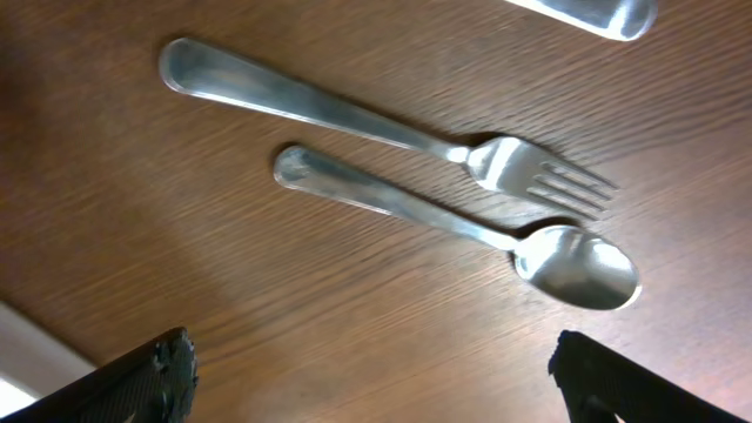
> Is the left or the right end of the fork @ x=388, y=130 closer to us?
Left
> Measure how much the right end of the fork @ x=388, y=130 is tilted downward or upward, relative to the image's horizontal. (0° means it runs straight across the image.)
Down by 17 deg
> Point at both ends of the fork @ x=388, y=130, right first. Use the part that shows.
x=610, y=200 and x=159, y=59
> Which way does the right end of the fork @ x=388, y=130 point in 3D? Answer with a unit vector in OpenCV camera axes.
[0.93, 0.23, 0.30]
